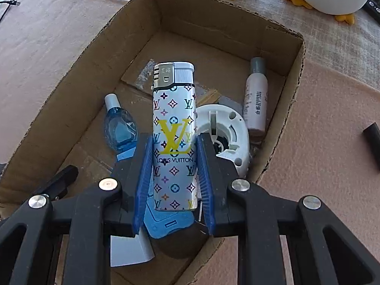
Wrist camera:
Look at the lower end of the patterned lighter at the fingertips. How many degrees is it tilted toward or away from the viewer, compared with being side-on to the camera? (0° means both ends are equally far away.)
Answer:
Toward the viewer by 7°
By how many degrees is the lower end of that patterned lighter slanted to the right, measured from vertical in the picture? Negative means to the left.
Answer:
3
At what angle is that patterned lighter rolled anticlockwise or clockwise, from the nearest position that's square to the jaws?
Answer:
Anticlockwise by 4°
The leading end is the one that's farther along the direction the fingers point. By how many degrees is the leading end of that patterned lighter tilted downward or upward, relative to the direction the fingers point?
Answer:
Upward by 55°
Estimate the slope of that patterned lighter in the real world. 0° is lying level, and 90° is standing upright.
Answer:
10°
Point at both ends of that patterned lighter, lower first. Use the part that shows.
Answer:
<178, 210> and <170, 61>
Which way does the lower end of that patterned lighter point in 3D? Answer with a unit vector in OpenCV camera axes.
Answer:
[0.06, 0.99, -0.08]
